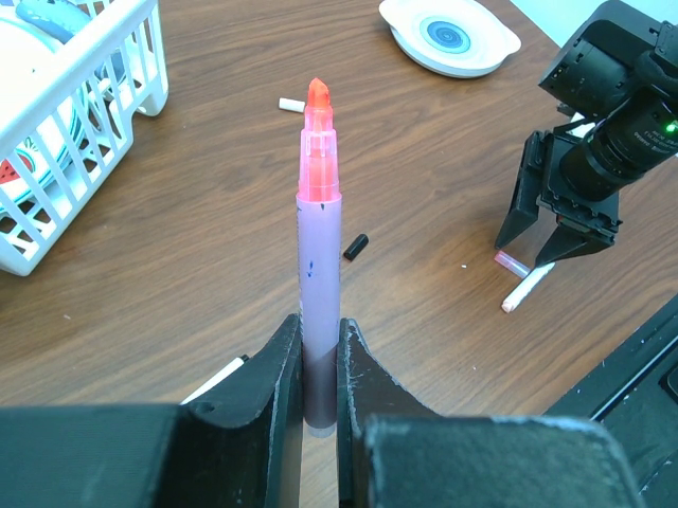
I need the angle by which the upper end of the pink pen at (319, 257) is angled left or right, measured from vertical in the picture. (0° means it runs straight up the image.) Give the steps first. Ends: upper (319, 78); lower (319, 436)
Result: 0°
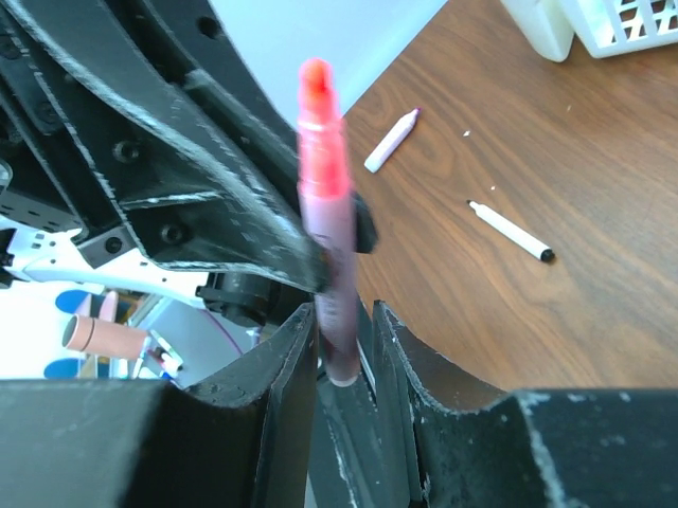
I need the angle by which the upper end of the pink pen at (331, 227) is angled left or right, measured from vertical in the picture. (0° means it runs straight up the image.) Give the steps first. Ends: upper (314, 59); lower (347, 386)
Result: Left by 6°
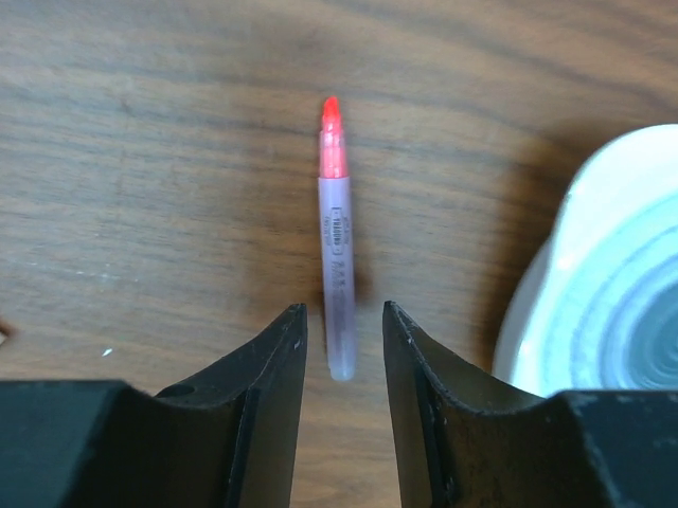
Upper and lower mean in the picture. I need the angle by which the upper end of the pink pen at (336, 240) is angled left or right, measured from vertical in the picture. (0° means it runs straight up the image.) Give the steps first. Ends: upper (329, 96); lower (343, 380)
Result: Left by 3°
